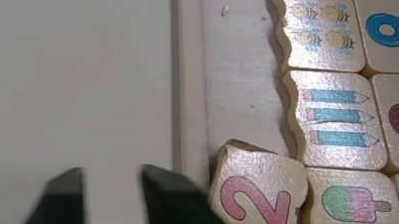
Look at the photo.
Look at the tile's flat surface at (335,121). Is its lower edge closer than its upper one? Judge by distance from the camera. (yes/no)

Yes

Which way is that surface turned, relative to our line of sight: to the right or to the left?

To the right

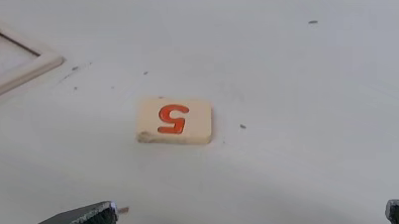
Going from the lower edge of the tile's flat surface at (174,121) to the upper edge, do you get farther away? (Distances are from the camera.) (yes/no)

Yes

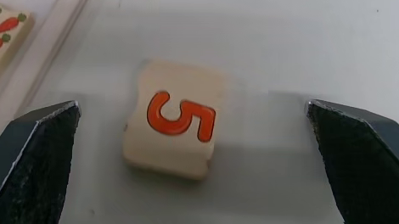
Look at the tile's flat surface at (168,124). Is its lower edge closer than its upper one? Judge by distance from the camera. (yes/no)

Yes

